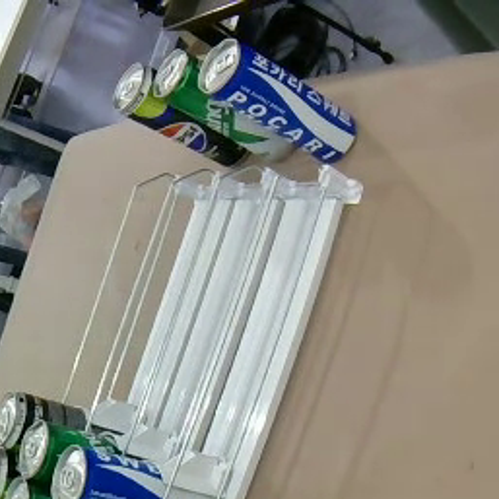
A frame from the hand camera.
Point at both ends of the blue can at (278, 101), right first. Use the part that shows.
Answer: (349, 147) and (205, 59)
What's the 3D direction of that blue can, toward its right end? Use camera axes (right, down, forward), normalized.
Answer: (0.75, 0.36, 0.55)
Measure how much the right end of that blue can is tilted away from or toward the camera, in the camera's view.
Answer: 30° away from the camera
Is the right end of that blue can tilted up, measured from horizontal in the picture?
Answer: no
